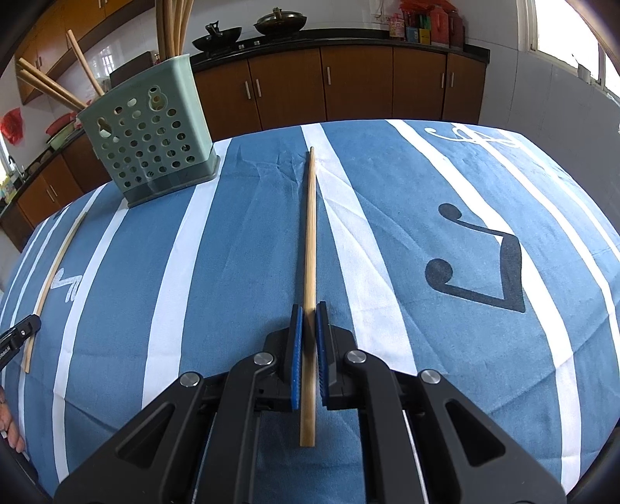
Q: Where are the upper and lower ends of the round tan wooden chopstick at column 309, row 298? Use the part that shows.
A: column 312, row 147 and column 307, row 446
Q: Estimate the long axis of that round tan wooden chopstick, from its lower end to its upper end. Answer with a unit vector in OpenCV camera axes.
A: (0.01, -0.77, 0.64)
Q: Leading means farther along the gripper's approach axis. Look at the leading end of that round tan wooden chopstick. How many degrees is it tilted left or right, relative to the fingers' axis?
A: 1° right
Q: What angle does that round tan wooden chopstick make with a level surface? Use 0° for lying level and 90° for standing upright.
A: 0°
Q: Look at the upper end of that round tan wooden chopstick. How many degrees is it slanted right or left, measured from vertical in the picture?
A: 1° right
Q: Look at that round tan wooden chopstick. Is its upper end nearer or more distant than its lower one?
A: More distant
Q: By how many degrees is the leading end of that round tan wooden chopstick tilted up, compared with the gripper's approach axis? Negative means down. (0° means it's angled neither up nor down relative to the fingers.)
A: 35
